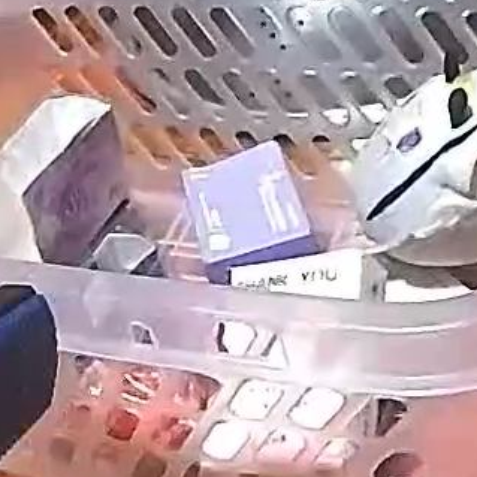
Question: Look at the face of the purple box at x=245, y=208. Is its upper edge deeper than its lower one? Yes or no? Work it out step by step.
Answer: Normal (right, down, forward): [-0.23, -0.71, -0.67]
Result: Yes

